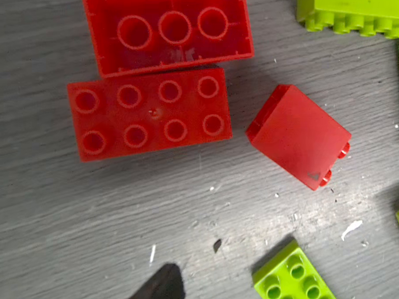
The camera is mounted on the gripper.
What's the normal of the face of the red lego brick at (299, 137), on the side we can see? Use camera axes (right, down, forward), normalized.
x=-0.04, y=0.22, z=-0.97
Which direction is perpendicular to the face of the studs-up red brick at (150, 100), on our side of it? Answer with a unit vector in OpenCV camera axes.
x=-0.03, y=0.26, z=-0.97
